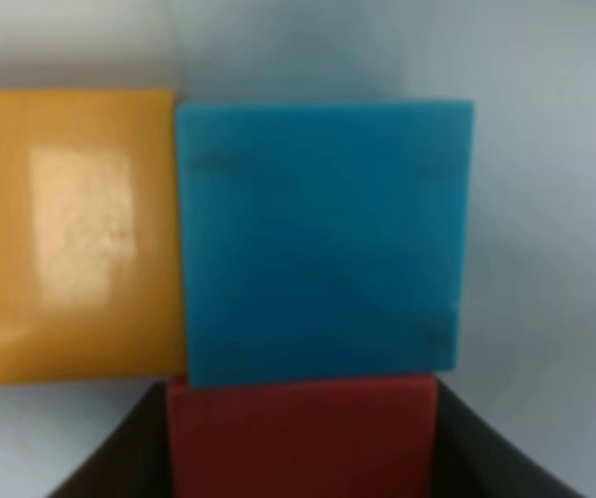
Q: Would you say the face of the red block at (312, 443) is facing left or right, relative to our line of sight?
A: right
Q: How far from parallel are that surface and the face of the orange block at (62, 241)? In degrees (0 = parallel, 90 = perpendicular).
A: 4°
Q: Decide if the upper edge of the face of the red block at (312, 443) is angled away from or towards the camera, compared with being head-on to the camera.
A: towards
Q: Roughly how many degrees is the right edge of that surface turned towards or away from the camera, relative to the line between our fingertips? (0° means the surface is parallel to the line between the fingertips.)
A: 3° away
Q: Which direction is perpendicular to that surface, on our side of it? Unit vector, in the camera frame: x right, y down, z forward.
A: x=0.12, y=0.27, z=-0.95
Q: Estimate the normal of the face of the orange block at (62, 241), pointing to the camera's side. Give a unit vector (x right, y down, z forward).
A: x=0.10, y=0.20, z=-0.97
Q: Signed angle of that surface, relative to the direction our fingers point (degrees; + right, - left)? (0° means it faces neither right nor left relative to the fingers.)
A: 2
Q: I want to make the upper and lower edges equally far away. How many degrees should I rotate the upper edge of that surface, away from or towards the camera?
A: turn it 11° away from the camera
